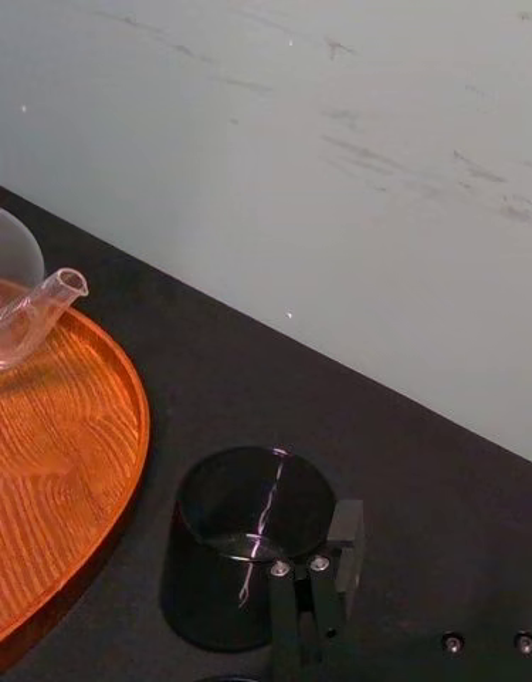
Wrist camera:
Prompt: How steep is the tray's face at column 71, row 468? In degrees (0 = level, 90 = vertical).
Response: 2°.

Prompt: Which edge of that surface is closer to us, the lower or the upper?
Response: Lower.

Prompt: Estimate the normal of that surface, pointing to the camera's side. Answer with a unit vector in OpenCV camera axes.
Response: x=0.17, y=-0.84, z=-0.51

